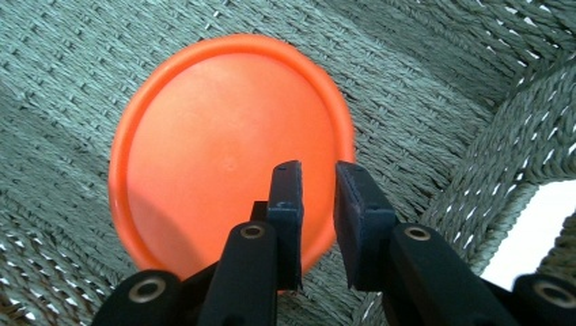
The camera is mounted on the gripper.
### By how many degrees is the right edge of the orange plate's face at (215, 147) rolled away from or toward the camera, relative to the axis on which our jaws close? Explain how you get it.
Normal (right, down, forward): x=-0.06, y=-0.11, z=-0.99
Line between the fingertips: x=1.00, y=0.01, z=0.01
Result: 4 degrees toward the camera

